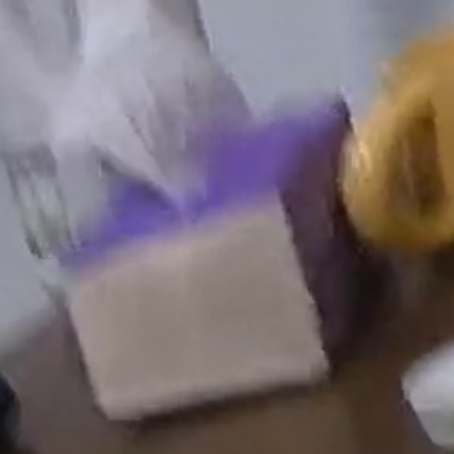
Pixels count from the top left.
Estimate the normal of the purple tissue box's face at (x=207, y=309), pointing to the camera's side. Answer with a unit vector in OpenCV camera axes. (-0.25, 0.33, -0.91)
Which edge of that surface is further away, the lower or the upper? Lower.
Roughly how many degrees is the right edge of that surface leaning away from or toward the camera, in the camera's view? 16 degrees toward.
